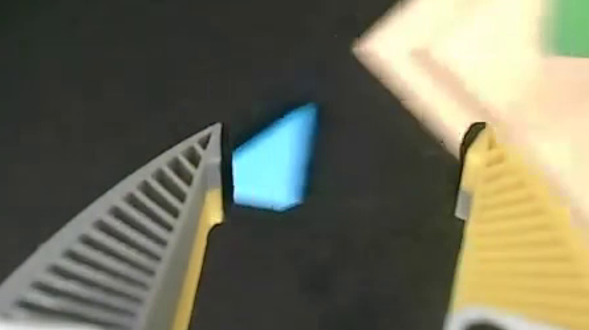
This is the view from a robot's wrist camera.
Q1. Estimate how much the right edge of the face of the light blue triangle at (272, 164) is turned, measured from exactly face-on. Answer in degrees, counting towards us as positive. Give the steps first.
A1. Normal (right, down, forward): (-0.04, 0.37, -0.93)
Result: 5

